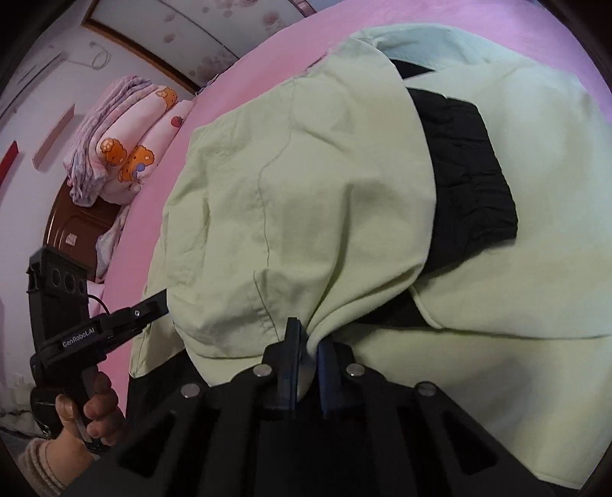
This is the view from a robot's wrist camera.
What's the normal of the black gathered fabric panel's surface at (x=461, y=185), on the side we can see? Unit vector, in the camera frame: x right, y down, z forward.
[-0.50, -0.34, -0.79]
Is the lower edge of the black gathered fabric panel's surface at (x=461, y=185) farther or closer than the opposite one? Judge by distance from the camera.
closer
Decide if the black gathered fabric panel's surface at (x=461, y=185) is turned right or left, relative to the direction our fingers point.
left
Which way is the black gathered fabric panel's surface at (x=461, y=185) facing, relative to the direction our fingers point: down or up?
up
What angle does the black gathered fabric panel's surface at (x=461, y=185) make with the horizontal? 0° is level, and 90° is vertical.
5°
